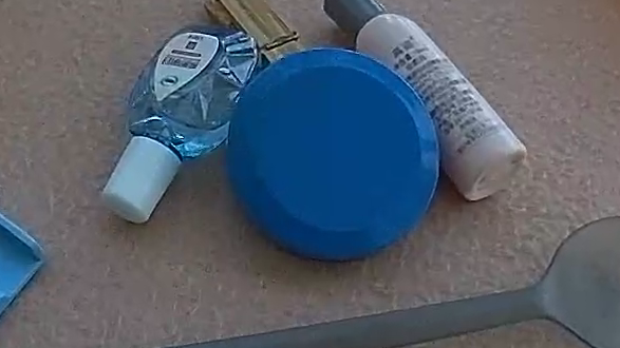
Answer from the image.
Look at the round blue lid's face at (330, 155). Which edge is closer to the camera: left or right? the left edge
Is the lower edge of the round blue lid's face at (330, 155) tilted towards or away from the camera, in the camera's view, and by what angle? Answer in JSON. {"direction": "towards", "degrees": 14}
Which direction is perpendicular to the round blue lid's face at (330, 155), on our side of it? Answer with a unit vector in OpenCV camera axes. (0.15, -0.21, -0.97)
